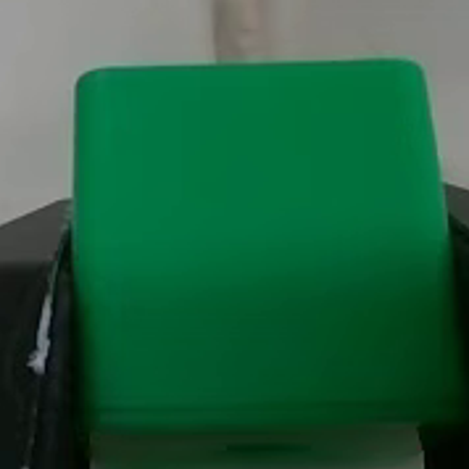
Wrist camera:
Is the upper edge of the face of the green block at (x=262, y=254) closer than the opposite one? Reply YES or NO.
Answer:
NO
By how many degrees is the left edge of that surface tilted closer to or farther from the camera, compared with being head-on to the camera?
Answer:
3 deg closer
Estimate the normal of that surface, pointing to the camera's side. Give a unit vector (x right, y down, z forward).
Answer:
(0.03, -0.29, -0.96)
